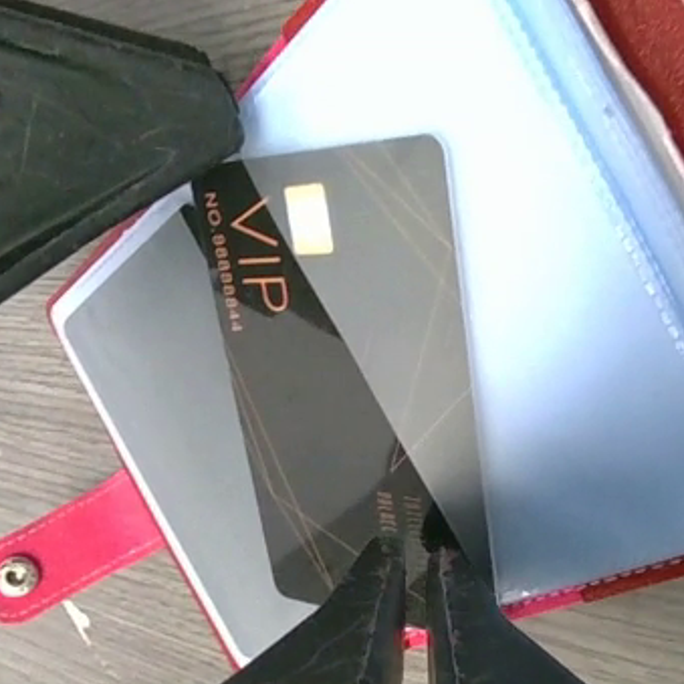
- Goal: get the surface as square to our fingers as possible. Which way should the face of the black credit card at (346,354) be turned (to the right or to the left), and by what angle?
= turn it 37 degrees to the right
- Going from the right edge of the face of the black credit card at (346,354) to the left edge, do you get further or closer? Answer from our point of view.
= further
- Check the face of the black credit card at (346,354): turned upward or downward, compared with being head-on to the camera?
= downward
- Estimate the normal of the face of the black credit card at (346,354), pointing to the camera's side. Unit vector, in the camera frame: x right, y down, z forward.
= [-0.63, 0.24, -0.74]
